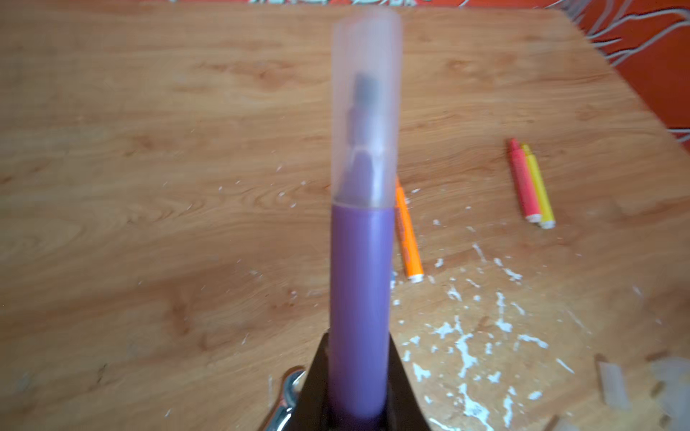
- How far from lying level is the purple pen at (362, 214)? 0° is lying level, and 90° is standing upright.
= 33°
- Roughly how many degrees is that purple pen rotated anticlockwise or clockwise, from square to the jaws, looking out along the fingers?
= Clockwise by 1°
